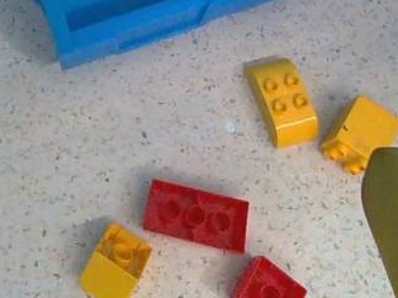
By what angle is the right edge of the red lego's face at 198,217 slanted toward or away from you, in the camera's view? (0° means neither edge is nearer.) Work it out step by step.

Normal (right, down, forward): x=0.11, y=-0.11, z=-0.99
Result: 6 degrees away

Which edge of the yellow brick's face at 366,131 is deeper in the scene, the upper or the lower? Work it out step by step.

Normal (right, down, forward): x=0.14, y=-0.19, z=-0.97
Result: upper

